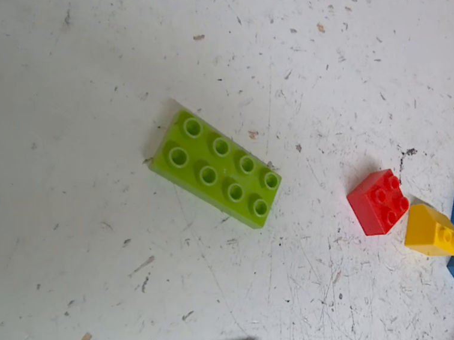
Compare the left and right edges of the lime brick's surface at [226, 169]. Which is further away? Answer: Right
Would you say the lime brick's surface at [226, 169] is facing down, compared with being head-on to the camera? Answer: No
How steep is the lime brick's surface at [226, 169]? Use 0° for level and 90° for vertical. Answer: 1 degree
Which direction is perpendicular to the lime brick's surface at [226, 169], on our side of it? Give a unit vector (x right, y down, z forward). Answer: [0.40, -0.17, -0.90]
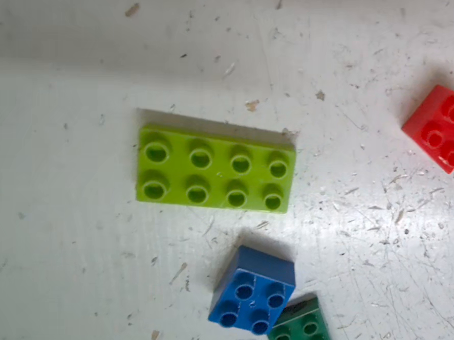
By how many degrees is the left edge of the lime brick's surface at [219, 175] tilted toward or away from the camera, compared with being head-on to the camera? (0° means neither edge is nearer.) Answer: Away by 7 degrees
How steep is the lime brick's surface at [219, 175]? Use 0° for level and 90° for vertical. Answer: 1 degree
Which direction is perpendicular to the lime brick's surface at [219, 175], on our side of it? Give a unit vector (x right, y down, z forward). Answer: [-0.11, 0.33, -0.94]
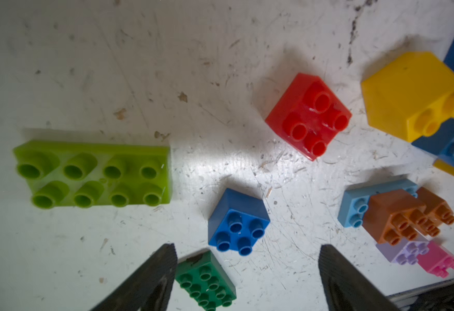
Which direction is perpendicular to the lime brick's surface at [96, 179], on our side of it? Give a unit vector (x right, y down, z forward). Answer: [0.08, 0.43, -0.90]
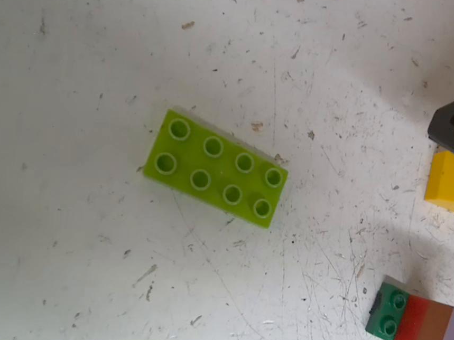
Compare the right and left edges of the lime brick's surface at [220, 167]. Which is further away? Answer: Right
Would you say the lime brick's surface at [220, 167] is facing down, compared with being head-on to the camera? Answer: No
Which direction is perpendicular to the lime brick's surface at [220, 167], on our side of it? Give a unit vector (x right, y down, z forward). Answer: [0.18, -0.14, -0.97]
